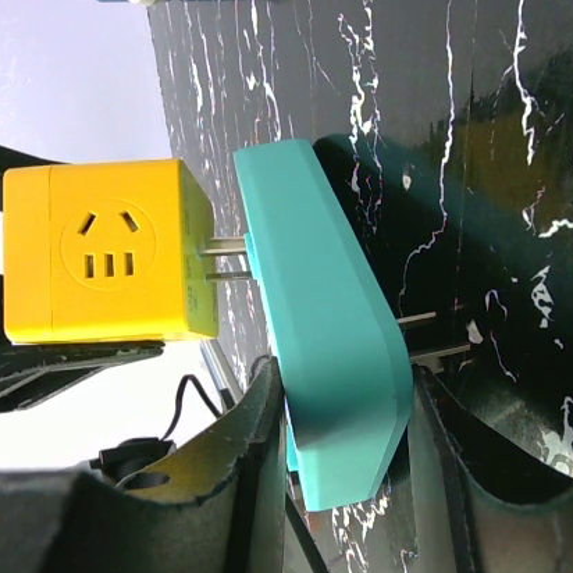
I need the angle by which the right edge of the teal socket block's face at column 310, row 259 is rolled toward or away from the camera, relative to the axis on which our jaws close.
Toward by 3°
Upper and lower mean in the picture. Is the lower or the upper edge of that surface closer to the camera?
Lower
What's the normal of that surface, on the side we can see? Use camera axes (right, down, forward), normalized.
x=-0.14, y=-0.77, z=-0.63
